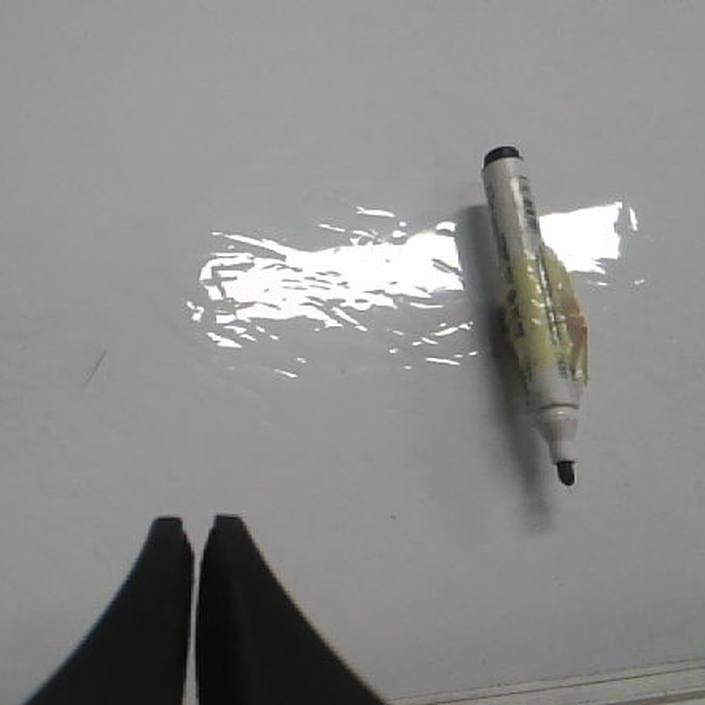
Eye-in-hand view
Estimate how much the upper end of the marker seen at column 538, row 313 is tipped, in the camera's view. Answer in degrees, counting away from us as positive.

19

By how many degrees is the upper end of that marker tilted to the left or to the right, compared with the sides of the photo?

To the left by 12°

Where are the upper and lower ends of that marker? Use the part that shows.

column 502, row 146 and column 576, row 484

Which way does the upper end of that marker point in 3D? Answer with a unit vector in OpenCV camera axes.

[-0.12, -0.94, 0.31]

